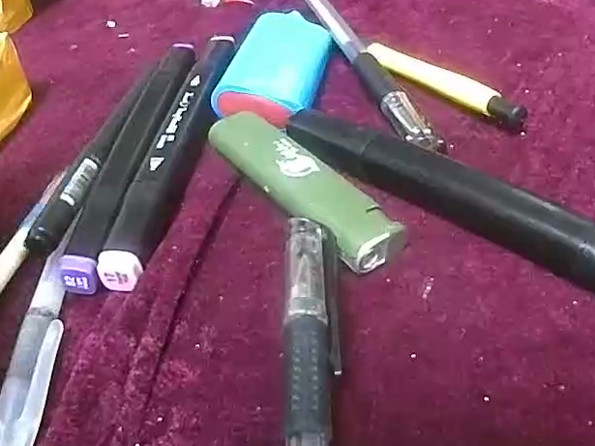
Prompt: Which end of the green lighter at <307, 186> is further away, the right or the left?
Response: left

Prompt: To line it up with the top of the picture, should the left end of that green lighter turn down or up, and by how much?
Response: turn it down by 38 degrees

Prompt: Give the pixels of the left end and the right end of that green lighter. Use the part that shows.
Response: <219, 118> and <394, 255>

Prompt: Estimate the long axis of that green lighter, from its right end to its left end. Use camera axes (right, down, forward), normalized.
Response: (-0.61, -0.53, 0.59)

